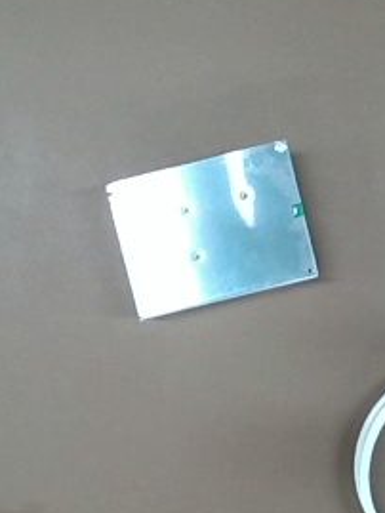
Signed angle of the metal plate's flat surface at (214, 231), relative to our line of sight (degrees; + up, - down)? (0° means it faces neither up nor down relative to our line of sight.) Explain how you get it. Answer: Normal (right, down, forward): (-0.06, 0.04, -1.00)
Result: 0
